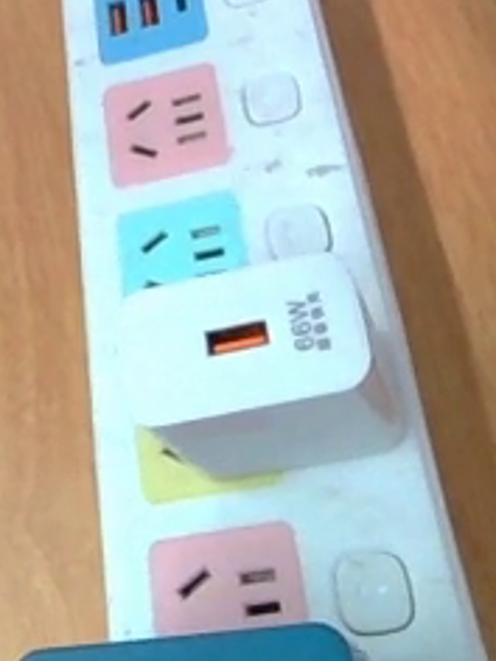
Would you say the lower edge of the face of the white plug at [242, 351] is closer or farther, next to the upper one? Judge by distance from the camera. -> Closer.
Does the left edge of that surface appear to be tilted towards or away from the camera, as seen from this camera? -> Away.
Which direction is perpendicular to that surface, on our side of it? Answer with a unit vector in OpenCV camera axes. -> x=-0.22, y=-0.28, z=-0.93
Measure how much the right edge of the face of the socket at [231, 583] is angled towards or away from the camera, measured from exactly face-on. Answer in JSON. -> {"direction": "towards", "degrees": 13}
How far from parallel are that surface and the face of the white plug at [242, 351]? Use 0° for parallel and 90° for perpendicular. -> 3 deg.
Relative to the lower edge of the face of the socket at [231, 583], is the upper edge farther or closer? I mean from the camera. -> Farther.
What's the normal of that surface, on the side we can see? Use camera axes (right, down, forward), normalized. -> x=-0.21, y=-0.34, z=-0.92
